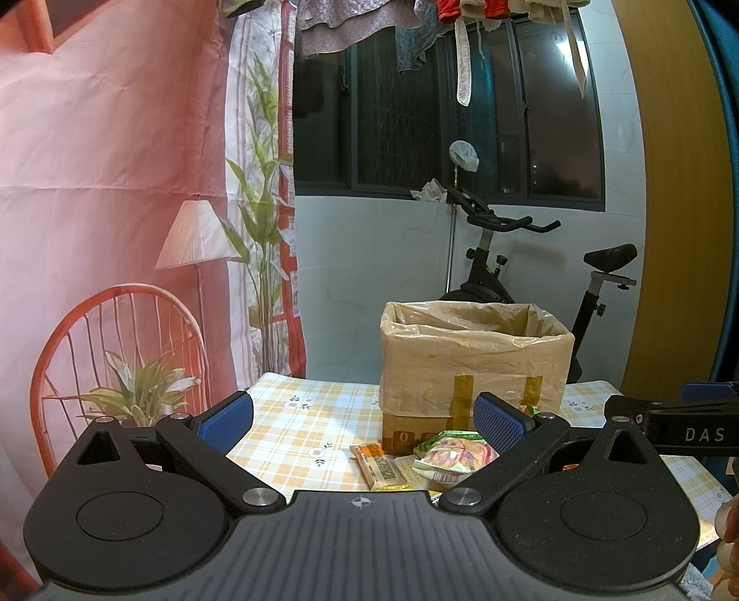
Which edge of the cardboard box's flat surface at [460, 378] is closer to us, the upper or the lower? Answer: upper
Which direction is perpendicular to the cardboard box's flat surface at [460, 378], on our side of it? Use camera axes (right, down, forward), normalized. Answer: (-0.14, 0.24, -0.96)
